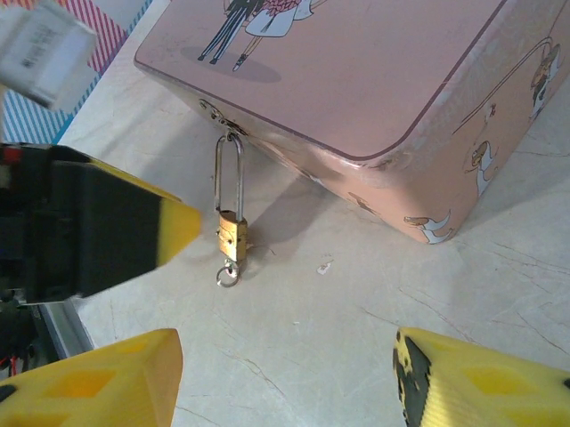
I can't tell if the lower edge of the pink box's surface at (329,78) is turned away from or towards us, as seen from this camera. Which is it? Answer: towards us
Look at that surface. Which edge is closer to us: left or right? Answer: the right edge
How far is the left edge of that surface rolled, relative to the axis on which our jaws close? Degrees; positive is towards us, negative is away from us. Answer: -29
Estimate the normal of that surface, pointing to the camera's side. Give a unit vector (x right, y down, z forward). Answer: (-0.49, -0.41, -0.77)
